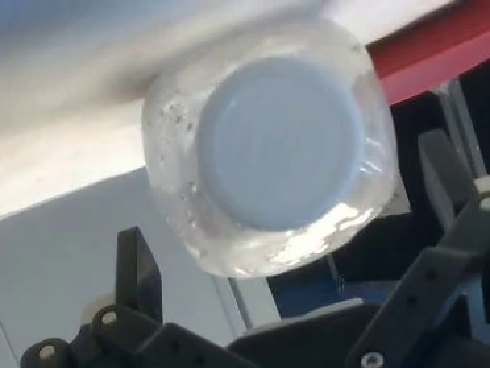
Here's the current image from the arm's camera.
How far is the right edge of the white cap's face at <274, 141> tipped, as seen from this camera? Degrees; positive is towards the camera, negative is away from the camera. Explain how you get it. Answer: Normal (right, down, forward): [0.03, 0.11, -0.99]
Result: -4
